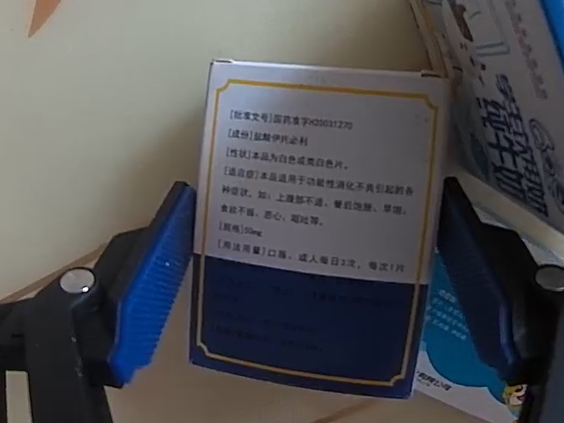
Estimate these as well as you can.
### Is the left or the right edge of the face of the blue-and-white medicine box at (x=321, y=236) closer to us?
The right edge.

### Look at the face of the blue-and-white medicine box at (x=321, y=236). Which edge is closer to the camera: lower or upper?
The upper edge.

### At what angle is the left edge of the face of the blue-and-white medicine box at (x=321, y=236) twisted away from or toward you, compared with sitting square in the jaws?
Away from me by 11 deg.

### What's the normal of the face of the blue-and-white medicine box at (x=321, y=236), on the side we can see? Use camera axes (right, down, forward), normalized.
(-0.26, 0.13, -0.96)

